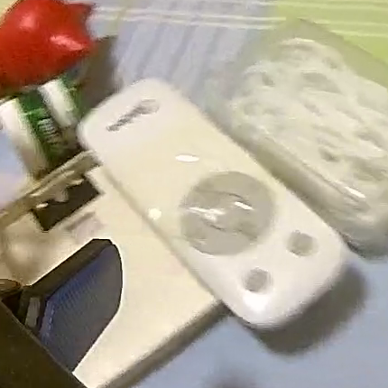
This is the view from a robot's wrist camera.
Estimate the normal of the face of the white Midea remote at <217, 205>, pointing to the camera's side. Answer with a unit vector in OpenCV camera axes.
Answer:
[-0.27, -0.52, -0.81]
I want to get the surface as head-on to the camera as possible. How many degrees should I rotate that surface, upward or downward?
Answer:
Turn it 32 degrees downward.
